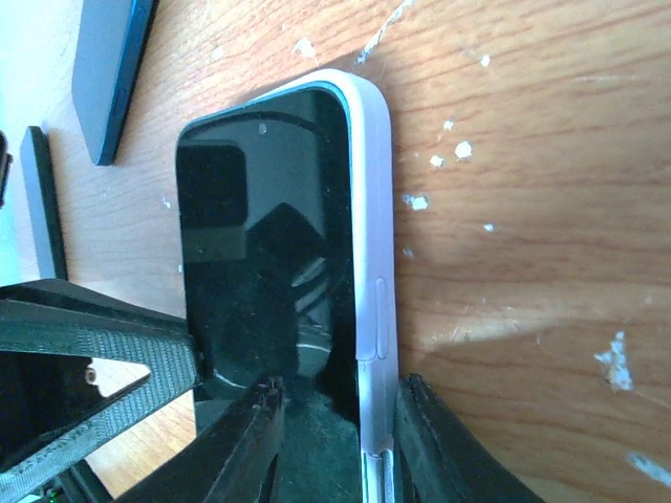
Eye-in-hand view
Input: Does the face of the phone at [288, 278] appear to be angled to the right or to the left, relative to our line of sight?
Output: Left
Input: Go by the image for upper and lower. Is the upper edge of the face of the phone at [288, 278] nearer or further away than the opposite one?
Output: Nearer
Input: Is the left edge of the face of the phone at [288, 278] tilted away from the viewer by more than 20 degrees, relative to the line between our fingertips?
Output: Yes
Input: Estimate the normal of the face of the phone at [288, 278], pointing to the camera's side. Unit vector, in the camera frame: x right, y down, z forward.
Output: (-0.66, 0.09, -0.75)
